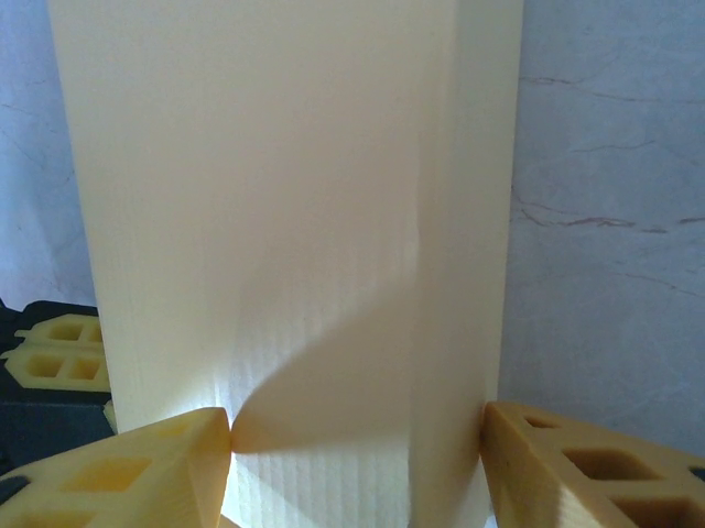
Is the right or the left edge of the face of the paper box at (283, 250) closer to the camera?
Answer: right
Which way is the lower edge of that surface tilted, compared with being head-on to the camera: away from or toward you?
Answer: away
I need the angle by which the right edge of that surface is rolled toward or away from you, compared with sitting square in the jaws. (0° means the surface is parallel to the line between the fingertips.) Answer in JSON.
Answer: {"direction": "toward", "degrees": 32}
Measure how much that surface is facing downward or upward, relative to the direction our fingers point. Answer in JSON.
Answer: {"direction": "up", "degrees": 15}
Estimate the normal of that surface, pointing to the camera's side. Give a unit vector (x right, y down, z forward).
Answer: [-0.53, 0.17, -0.83]
